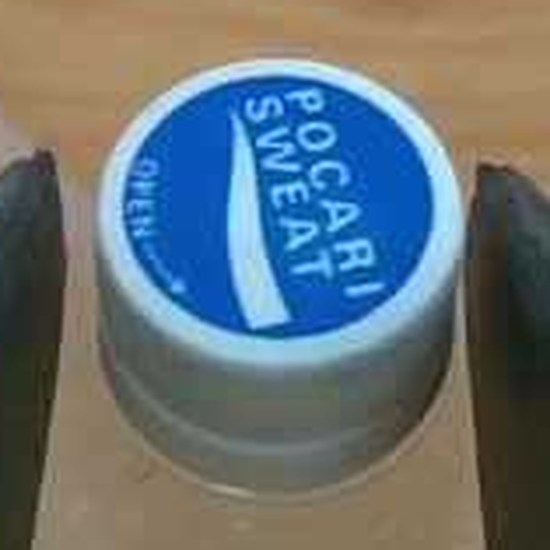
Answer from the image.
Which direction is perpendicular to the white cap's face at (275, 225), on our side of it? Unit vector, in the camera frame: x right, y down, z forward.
x=0.02, y=-0.48, z=-0.88
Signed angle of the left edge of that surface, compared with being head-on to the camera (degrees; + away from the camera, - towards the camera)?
-1
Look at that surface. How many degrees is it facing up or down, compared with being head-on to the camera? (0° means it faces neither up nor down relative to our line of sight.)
31° up
